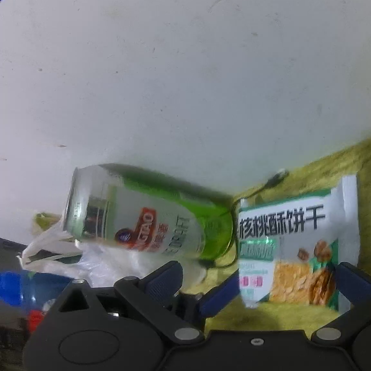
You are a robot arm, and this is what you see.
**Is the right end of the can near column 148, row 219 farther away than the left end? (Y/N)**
Y

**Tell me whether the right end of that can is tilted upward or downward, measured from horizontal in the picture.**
Down

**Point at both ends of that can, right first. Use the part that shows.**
column 232, row 235 and column 67, row 200

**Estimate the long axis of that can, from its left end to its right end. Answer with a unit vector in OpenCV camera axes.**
[0.85, 0.26, 0.45]

